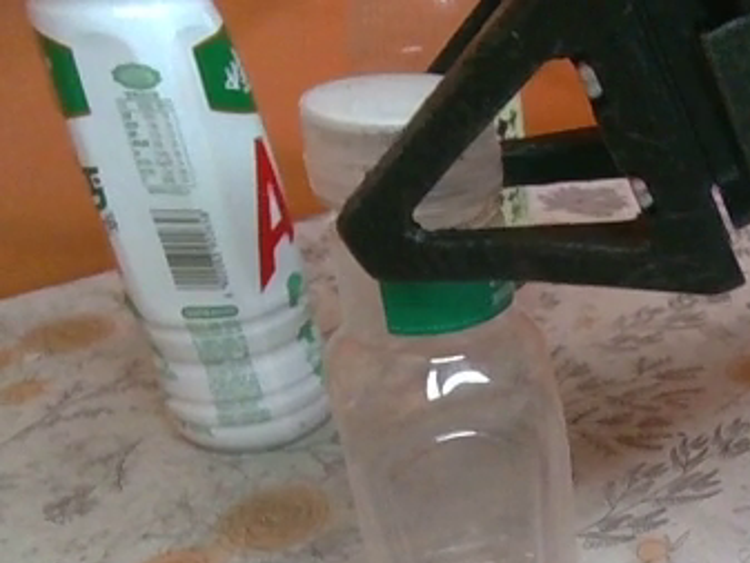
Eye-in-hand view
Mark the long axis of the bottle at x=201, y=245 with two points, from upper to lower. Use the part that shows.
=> x=127, y=0 and x=261, y=449
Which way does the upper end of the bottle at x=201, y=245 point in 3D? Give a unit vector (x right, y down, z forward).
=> (-0.12, -0.92, -0.36)
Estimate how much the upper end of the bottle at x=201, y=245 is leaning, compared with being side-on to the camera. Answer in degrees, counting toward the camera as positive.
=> 19
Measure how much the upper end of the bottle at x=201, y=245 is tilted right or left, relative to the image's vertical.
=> 17° left.
